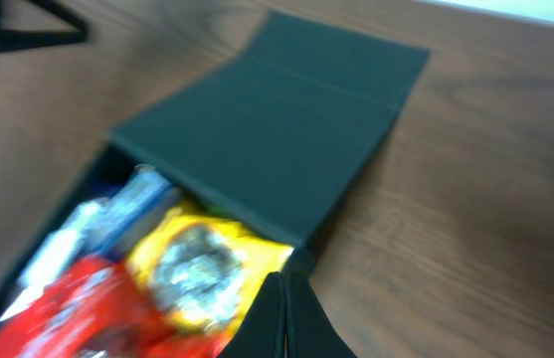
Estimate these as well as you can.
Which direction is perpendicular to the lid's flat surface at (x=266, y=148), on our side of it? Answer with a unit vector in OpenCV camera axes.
[0.01, -0.70, -0.71]
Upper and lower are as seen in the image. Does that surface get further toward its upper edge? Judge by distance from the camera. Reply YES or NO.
YES
